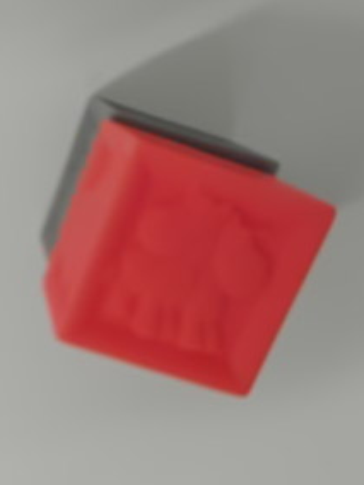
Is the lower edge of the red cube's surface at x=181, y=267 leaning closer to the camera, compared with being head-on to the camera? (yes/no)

no

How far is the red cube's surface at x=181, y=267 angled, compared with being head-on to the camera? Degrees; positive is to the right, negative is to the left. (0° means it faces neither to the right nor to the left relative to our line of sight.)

13

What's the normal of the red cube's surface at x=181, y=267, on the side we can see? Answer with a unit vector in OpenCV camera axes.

[0.22, 0.22, -0.95]

